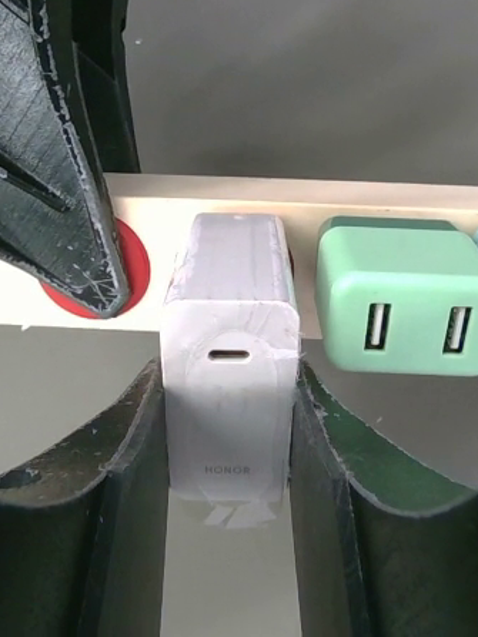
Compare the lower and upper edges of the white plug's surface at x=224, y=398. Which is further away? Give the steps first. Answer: Normal (right, down, forward): (-0.03, 0.43, -0.90)
Result: The lower edge
